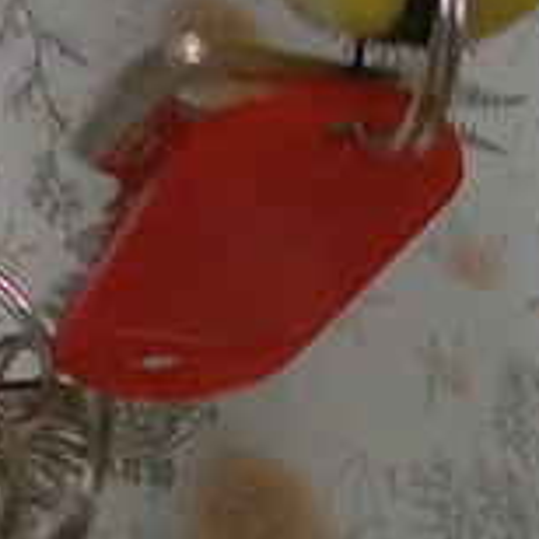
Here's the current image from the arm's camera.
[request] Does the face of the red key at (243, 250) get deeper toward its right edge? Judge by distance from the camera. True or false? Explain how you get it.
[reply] Normal (right, down, forward): (0.13, 0.82, -0.56)
Result: True
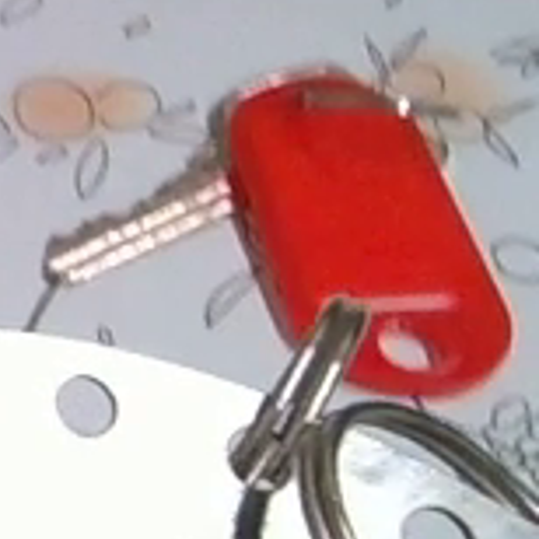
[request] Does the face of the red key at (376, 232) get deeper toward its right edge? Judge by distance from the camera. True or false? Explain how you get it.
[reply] Normal (right, down, forward): (0.11, -0.55, -0.83)
Result: True
